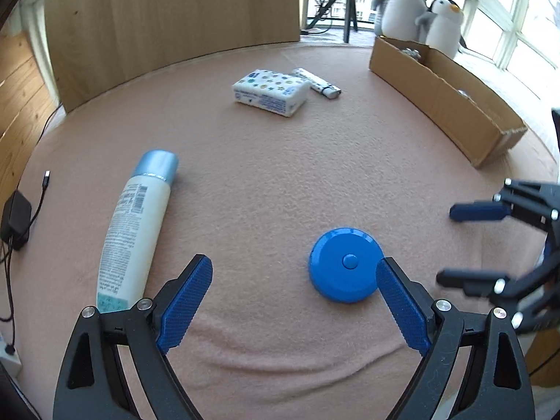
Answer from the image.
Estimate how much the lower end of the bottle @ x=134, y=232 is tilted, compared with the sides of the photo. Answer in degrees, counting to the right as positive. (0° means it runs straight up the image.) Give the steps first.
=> Ends: lower x=119, y=318; upper x=164, y=148
Result: -15
